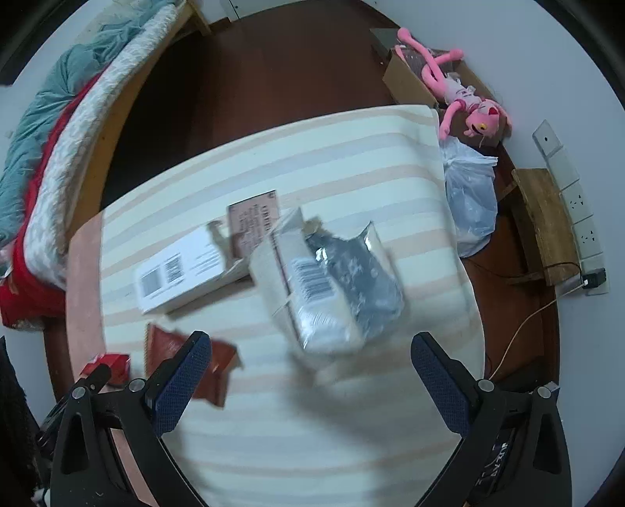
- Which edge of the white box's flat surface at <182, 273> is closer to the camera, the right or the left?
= The right edge.
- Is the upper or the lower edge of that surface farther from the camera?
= The upper edge.
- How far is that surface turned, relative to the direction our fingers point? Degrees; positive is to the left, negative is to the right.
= 10
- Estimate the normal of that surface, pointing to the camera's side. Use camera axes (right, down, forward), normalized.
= (-0.15, -0.21, -0.97)
